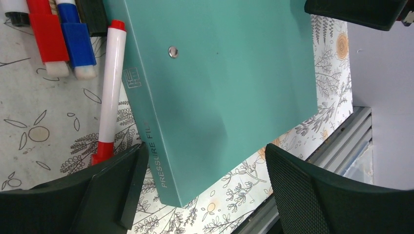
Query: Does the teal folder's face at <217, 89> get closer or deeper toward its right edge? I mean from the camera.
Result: deeper
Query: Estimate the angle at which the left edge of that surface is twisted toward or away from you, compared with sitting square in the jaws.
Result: toward me by 40 degrees
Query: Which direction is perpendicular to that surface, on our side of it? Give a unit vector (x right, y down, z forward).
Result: [0.64, 0.07, -0.77]
